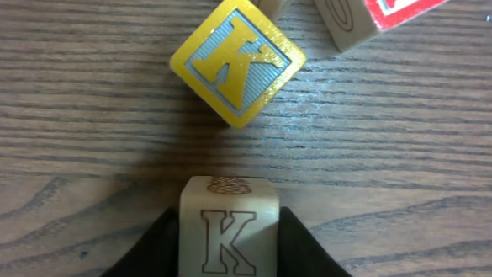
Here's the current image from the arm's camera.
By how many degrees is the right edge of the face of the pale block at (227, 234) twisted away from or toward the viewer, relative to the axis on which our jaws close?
3 deg toward the viewer.

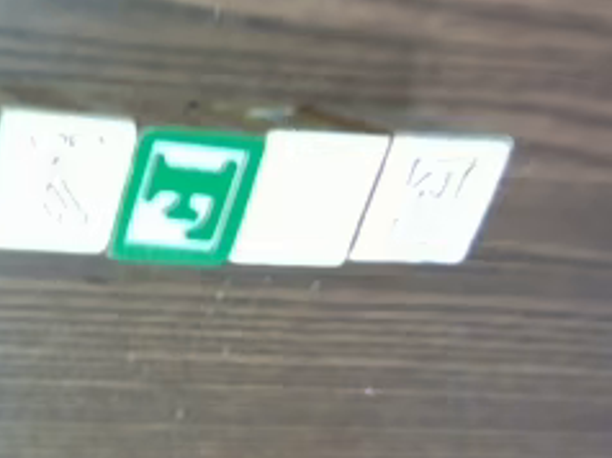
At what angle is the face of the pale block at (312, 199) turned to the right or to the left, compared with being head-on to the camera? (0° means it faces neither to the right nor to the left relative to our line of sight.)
40 deg to the right.

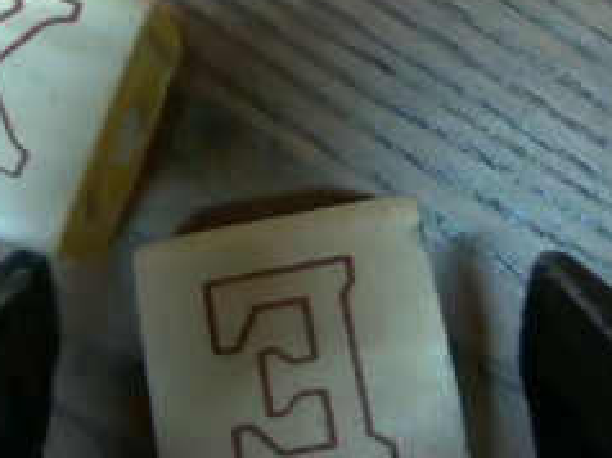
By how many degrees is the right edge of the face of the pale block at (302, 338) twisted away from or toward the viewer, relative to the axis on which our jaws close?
0 deg.

